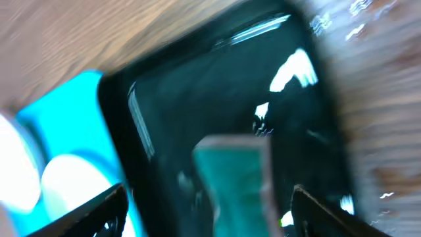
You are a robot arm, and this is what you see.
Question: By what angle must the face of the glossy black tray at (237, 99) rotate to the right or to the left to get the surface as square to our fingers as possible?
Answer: turn it to the right by 26°

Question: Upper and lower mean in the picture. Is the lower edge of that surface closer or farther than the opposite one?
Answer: farther

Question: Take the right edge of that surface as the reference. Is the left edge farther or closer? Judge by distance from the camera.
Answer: farther

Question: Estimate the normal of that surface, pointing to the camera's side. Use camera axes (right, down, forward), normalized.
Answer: x=-0.43, y=0.21, z=-0.88

